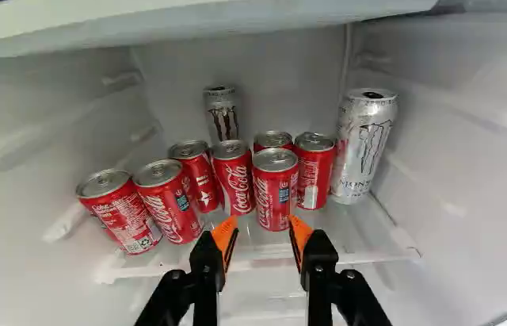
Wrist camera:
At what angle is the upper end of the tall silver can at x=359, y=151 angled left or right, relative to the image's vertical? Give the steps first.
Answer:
Ends: upper x=374, y=88; lower x=346, y=205
Result: 13° right.
